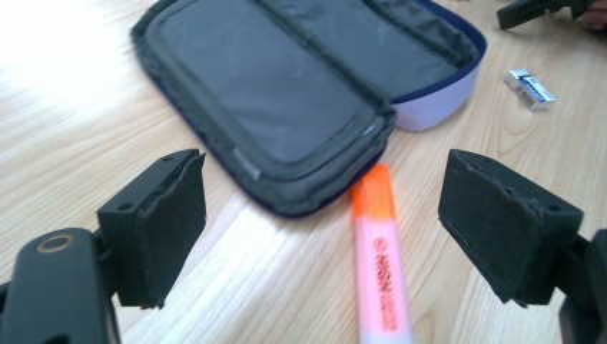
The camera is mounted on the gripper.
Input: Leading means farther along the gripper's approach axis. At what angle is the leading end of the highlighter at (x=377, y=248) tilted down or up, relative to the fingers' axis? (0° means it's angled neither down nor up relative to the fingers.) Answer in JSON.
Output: {"direction": "up", "degrees": 38}
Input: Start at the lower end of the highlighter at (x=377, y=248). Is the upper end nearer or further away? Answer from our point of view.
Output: further away
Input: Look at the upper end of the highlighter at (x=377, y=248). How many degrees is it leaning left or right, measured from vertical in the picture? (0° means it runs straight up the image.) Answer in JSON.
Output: {"direction": "left", "degrees": 5}
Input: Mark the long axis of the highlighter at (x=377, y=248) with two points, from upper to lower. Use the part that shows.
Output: (x=369, y=164) and (x=386, y=343)
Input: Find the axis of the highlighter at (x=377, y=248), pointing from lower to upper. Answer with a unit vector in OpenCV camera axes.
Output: (0.04, -0.82, 0.57)
